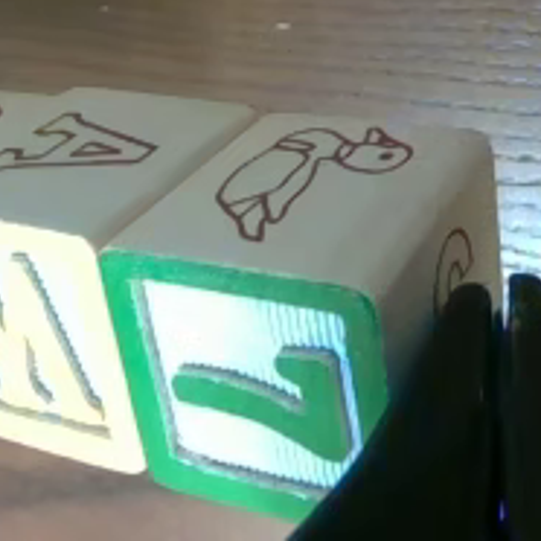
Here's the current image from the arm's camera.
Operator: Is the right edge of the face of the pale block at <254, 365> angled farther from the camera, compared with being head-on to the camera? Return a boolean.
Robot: false
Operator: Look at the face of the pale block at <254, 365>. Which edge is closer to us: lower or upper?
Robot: upper
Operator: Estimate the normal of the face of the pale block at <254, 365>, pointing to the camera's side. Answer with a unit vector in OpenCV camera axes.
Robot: [-0.48, 0.49, -0.72]
